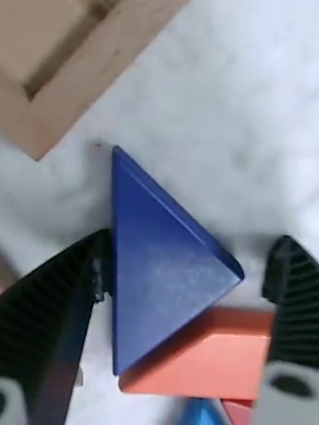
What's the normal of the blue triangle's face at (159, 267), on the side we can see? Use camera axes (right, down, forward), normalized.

[0.02, 0.36, -0.93]

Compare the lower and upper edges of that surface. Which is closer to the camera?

Upper

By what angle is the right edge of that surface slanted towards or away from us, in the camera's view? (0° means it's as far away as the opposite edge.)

Away by 1°

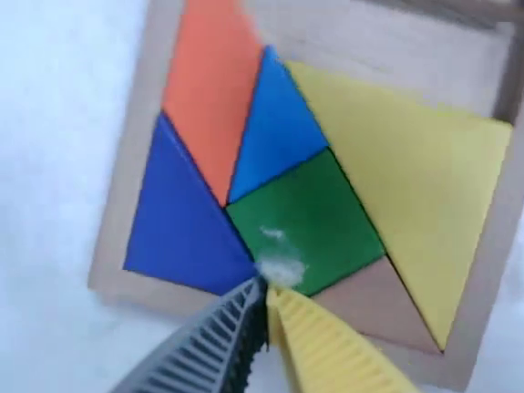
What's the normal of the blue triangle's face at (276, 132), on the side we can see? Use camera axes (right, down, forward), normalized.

[-0.15, -0.01, -0.99]

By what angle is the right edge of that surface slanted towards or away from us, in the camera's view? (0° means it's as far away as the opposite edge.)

Towards by 7°

